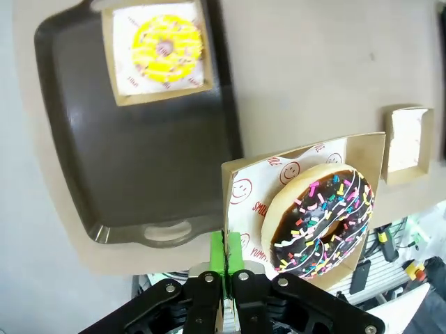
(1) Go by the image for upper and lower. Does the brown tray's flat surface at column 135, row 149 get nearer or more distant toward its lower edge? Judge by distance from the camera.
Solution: more distant
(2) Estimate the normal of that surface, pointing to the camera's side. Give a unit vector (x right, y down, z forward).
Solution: [0.08, 0.34, -0.94]
